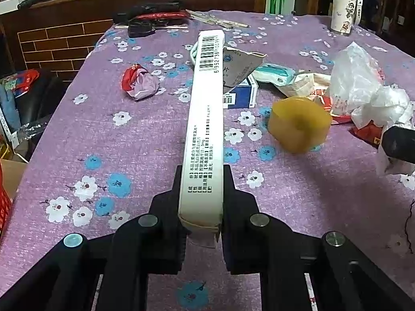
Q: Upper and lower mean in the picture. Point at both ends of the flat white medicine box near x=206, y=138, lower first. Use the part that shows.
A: x=201, y=247 and x=210, y=29
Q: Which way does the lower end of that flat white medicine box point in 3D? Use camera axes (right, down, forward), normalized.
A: (-0.03, 0.91, -0.41)
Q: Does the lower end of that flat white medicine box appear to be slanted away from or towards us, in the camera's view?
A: towards us
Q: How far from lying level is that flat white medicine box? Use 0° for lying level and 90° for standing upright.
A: 20°
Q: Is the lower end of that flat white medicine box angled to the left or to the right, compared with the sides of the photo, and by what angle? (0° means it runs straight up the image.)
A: to the left by 2°
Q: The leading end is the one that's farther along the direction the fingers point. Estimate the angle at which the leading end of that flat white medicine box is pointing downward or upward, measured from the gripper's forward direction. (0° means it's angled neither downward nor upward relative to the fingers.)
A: upward by 39°
